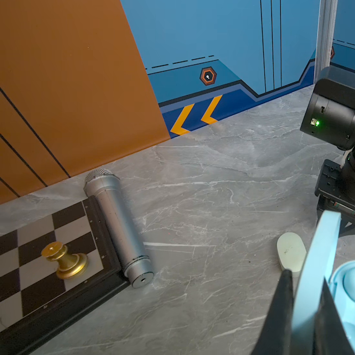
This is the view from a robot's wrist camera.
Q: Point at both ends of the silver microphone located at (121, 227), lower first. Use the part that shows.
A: (145, 285) and (96, 168)
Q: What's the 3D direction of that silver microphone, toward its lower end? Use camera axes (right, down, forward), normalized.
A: x=0.38, y=0.58, z=-0.72
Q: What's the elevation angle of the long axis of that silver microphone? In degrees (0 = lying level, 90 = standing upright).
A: 4°
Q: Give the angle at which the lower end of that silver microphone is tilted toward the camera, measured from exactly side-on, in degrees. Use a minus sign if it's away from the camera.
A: 44
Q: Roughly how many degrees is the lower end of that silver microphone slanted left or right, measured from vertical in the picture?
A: 23° right
